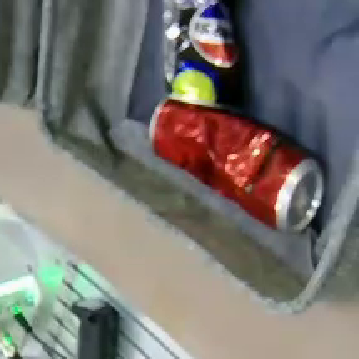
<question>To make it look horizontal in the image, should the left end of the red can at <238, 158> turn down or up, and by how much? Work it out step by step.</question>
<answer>Ends: left <153, 115>; right <319, 206>
Result: turn it 29 degrees down</answer>
